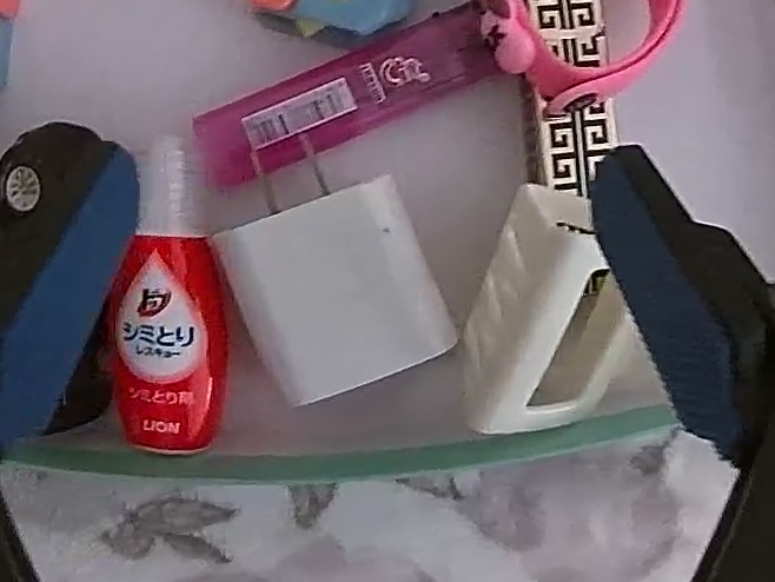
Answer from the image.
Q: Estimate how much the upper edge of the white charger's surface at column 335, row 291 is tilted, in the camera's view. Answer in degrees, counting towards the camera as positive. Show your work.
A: Normal (right, down, forward): (0.07, 0.10, -0.99)
Result: 6
